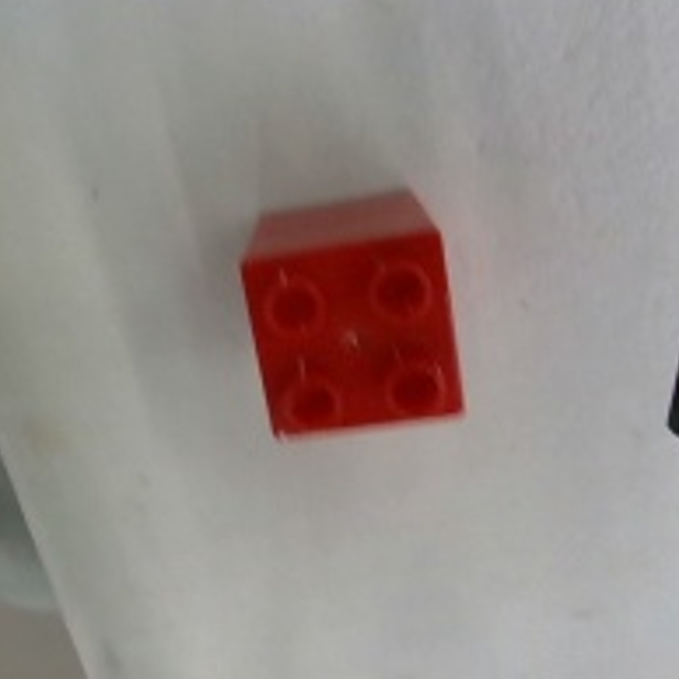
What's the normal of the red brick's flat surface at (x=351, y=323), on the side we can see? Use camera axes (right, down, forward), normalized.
x=0.04, y=0.29, z=-0.96
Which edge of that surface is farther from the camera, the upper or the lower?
lower
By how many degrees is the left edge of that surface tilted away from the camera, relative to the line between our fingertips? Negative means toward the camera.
6
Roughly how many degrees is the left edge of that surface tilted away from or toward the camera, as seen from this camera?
toward by 4°
